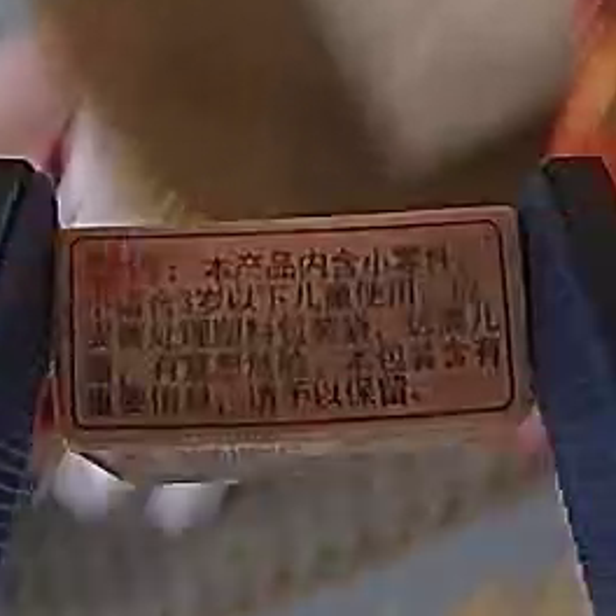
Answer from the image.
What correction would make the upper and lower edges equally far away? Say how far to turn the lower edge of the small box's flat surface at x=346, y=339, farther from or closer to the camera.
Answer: turn it farther from the camera by 3 degrees
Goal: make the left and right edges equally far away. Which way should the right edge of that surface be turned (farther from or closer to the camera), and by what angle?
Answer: 0 degrees
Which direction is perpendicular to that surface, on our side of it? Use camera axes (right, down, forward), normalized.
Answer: [-0.02, -0.08, -1.00]
